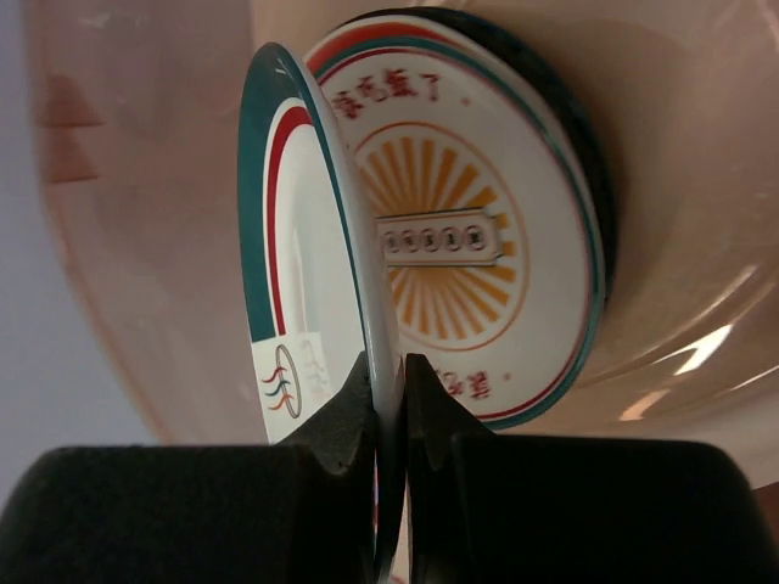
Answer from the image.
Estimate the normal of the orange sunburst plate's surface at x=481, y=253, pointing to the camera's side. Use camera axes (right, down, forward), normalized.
(-0.67, 0.38, -0.64)
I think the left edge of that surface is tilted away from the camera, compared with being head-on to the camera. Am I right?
yes
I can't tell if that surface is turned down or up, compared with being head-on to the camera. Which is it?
down
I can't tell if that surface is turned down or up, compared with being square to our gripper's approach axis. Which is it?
up
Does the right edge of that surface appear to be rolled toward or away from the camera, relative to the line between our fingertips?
toward
